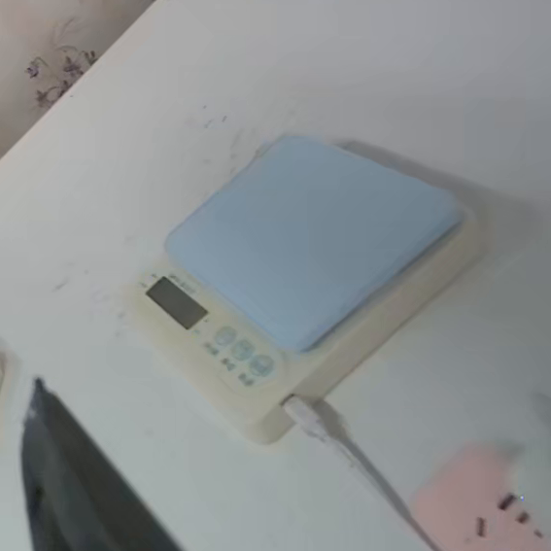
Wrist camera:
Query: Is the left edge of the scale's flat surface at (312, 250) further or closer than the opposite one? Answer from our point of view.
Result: further
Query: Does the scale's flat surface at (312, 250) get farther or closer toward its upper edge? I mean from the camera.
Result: farther
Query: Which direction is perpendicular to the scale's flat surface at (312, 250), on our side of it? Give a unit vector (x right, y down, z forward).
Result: x=-0.38, y=-0.60, z=-0.71
